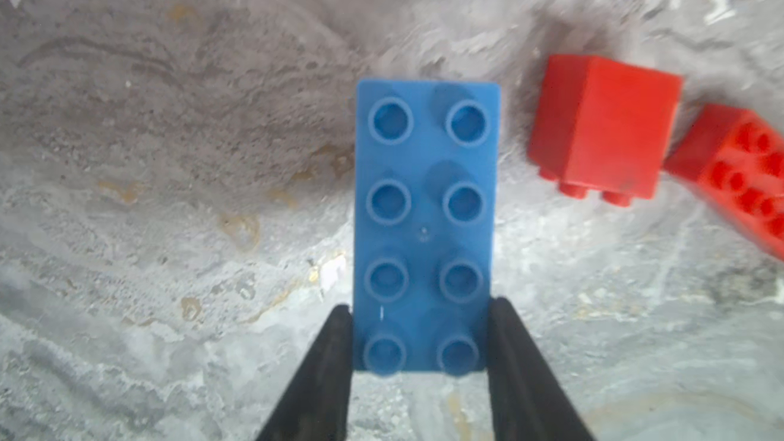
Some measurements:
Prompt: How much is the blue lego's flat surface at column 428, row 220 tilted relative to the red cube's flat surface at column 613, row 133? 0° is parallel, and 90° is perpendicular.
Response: 6°

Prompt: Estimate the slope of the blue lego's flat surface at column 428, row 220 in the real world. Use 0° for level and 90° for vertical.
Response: 7°

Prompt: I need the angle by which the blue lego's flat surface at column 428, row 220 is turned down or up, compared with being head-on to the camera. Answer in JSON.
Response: {"direction": "down", "degrees": 20}

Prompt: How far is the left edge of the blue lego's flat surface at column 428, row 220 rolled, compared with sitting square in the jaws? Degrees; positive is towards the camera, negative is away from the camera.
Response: -1

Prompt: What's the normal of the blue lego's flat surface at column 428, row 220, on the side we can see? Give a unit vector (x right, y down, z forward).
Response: (-0.07, 0.34, -0.94)

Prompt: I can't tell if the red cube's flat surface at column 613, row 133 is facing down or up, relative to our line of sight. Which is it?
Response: Down

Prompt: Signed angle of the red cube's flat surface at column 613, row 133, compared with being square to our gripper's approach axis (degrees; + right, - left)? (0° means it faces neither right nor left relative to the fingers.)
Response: 4

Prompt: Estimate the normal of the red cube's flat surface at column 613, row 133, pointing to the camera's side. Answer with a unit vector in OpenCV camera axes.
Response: (0.02, 0.39, -0.92)

